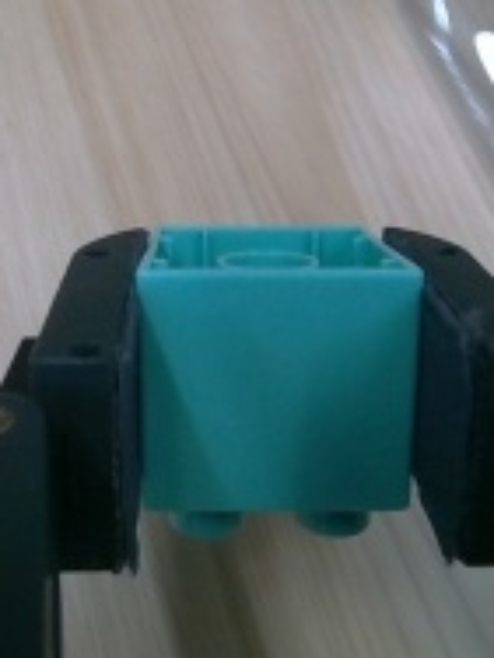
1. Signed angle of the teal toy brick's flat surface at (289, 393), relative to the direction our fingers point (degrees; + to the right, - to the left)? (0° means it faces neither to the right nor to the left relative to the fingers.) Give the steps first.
Normal (right, down, forward): x=0.04, y=0.15, z=-0.99
Fingers: x=-0.06, y=-0.42, z=0.91
Result: -1
